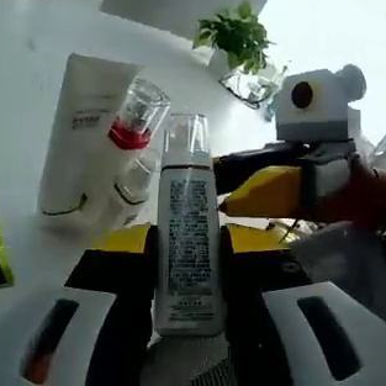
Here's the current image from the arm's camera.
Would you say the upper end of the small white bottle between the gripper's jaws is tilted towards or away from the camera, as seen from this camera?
away
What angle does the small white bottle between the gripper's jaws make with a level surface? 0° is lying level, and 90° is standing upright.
10°
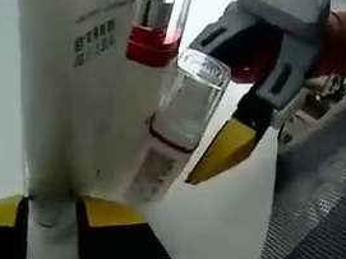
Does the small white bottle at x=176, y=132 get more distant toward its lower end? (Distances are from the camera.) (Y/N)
Y
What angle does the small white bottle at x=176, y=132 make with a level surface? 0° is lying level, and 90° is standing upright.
85°
